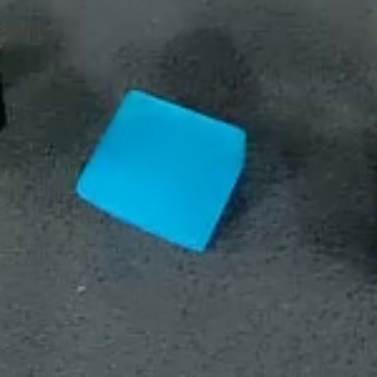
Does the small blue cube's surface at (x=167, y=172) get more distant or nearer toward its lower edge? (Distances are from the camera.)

Nearer.

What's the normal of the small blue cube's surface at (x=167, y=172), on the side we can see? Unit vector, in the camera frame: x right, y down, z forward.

(-0.07, -0.17, -0.98)

